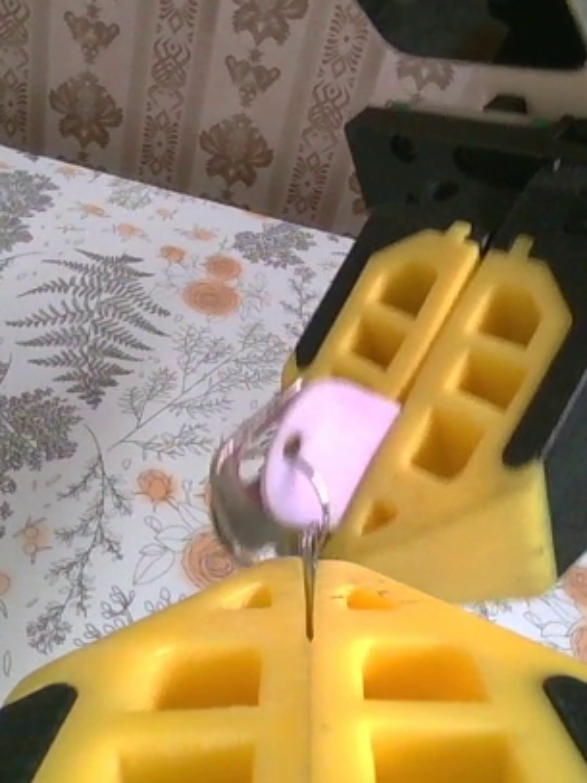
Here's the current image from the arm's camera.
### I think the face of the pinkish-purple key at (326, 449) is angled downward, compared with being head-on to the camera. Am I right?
Yes.

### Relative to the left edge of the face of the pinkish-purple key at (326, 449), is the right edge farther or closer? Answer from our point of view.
Farther.

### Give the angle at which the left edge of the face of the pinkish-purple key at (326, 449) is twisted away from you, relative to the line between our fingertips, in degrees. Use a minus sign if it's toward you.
-46

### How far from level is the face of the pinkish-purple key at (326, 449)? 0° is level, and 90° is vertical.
69°.

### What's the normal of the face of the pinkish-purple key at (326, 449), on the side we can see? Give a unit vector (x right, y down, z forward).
x=0.71, y=0.30, z=-0.63

